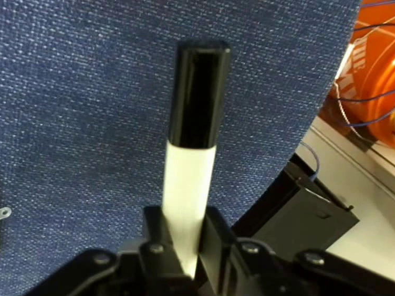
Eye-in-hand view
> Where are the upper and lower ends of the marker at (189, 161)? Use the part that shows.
(201, 40) and (179, 275)
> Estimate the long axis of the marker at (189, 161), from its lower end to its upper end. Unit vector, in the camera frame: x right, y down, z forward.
(0.08, -0.93, -0.35)
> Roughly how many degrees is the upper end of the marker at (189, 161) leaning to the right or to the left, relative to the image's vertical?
to the right by 5°
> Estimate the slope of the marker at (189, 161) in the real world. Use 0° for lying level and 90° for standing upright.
11°
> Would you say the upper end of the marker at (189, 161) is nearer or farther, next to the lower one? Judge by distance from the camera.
nearer
